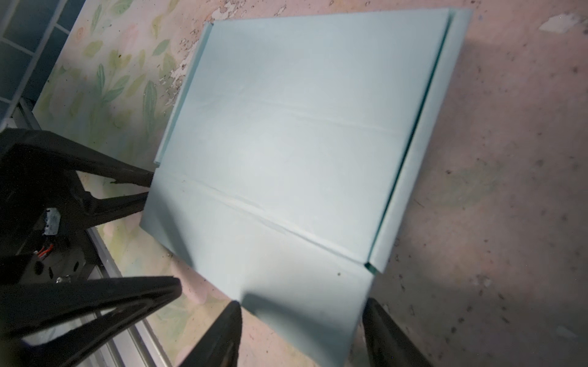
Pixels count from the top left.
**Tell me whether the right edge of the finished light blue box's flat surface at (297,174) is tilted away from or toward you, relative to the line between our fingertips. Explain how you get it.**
Normal (right, down, forward): x=-0.42, y=-0.18, z=-0.89
Line between the fingertips: x=1.00, y=0.00, z=-0.01
Result: Toward me.

